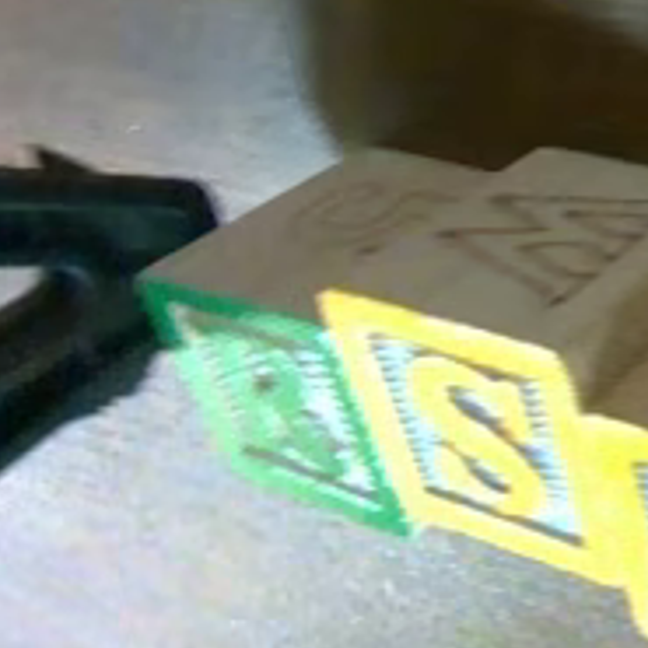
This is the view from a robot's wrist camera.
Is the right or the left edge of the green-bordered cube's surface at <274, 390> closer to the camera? right
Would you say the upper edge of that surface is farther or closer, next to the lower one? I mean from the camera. closer
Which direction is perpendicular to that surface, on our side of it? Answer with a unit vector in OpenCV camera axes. (-0.73, 0.51, -0.46)
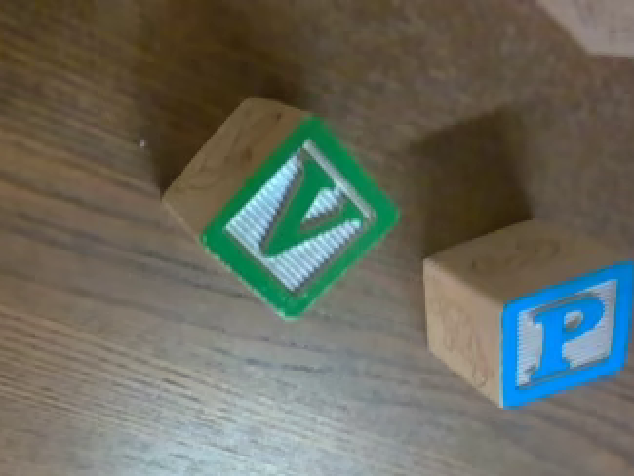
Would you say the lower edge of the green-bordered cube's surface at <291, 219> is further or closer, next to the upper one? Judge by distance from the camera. further
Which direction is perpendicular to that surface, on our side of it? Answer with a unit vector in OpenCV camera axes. (0.40, 0.32, -0.86)
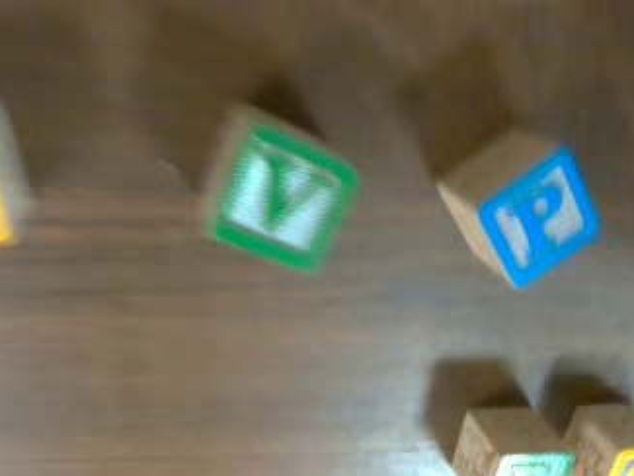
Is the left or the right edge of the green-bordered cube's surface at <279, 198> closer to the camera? left
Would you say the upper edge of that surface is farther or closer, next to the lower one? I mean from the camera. closer
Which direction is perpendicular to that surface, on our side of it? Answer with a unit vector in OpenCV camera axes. (0.19, 0.32, -0.93)
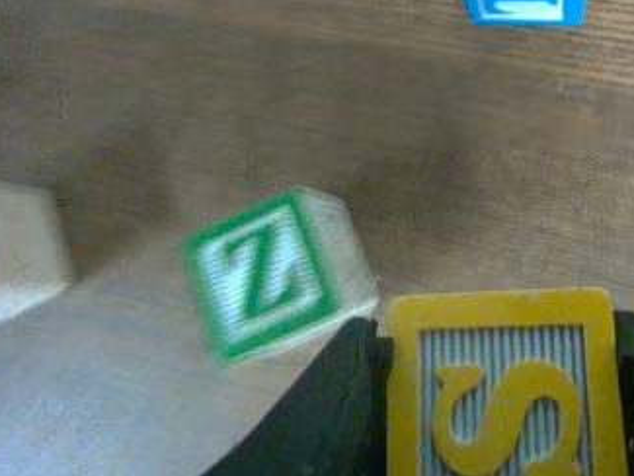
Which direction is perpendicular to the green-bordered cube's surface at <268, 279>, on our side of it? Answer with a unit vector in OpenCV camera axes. (-0.36, -0.07, -0.93)
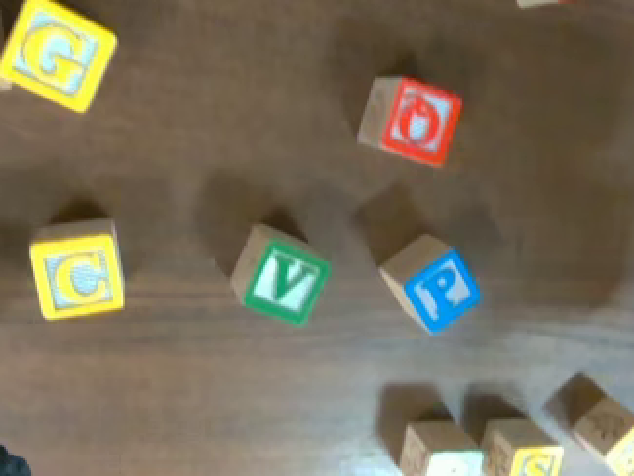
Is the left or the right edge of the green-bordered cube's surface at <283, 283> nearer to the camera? left
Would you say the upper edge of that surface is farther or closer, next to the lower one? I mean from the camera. closer
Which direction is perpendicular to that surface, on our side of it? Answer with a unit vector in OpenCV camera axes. (0.25, 0.24, -0.94)
